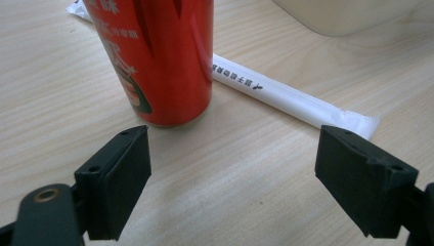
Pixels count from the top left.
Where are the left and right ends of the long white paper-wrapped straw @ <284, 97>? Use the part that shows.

<209, 67> and <372, 133>

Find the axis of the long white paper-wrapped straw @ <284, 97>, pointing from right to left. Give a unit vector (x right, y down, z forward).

(-0.88, -0.41, 0.22)

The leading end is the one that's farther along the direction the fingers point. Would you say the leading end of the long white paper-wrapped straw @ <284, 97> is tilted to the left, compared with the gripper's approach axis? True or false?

True.

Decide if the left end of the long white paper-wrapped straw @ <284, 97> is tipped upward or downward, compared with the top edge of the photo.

Up.

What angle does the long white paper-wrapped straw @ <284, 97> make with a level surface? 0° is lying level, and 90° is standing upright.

1 deg.

